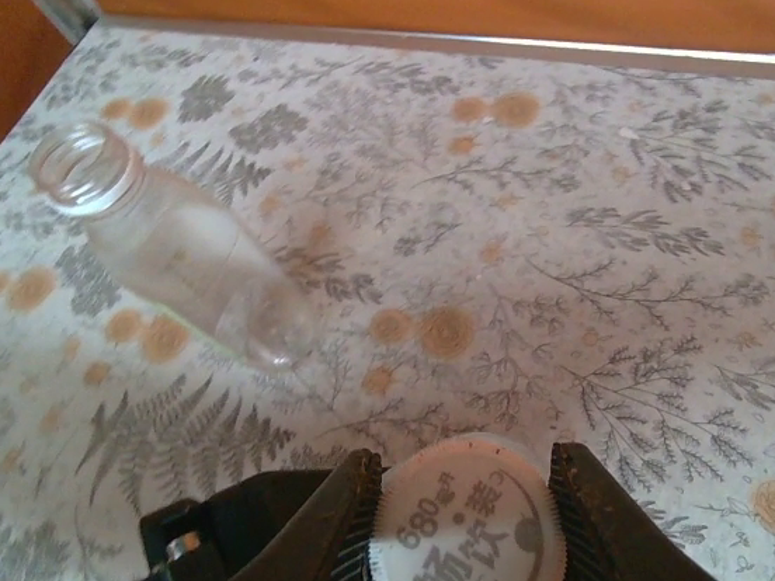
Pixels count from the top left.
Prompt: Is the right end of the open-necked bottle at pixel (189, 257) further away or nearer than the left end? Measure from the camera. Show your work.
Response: Ends: right (307, 355); left (45, 137)
Axis, left to right (right, down, forward): x=0.28, y=0.44, z=0.85
Result: Further away

